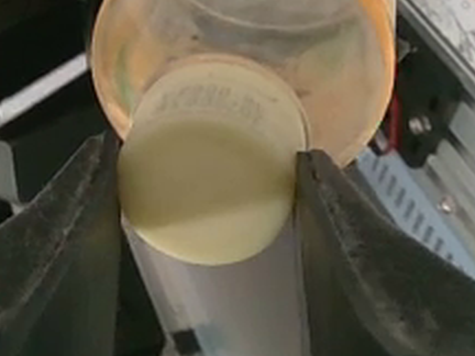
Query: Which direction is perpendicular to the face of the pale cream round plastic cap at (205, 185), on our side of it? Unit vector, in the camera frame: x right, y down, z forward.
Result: x=0.02, y=0.41, z=-0.91
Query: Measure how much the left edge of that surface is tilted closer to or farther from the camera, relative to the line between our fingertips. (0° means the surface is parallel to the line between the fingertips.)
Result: Closer by 1°.
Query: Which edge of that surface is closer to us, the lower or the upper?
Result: Upper.
